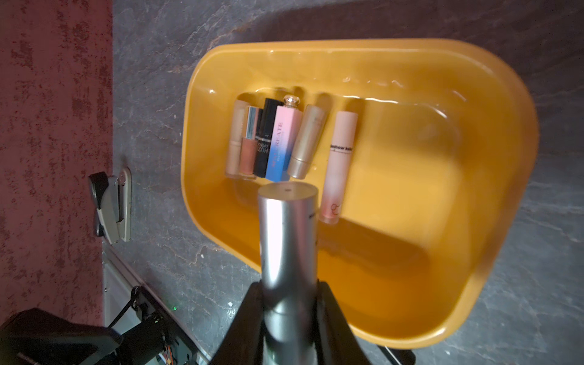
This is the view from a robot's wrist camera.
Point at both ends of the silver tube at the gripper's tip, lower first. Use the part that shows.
column 290, row 364 and column 288, row 181
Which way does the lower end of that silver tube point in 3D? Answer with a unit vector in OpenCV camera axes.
(0.01, 0.98, 0.20)
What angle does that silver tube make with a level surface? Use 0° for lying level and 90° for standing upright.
4°
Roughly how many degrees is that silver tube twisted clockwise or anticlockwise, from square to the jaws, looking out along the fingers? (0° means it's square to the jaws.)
anticlockwise by 1°
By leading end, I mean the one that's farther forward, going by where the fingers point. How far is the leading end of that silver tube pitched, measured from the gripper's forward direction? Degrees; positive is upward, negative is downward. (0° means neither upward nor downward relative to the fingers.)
74
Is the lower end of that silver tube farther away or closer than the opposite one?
farther away
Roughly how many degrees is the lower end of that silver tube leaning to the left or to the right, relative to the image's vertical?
to the right by 1°
